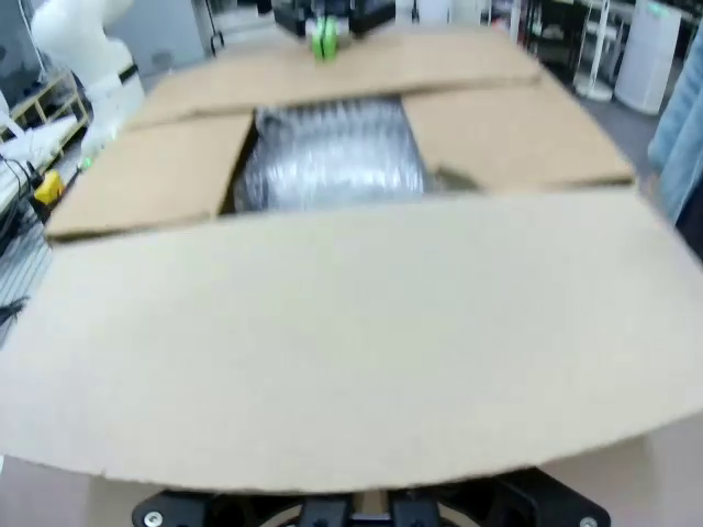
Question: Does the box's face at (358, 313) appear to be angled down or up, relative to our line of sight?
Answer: Up.

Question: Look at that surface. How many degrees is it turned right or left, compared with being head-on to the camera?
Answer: 7° left.

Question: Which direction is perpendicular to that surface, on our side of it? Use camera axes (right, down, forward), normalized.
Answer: x=-0.10, y=-0.72, z=-0.68

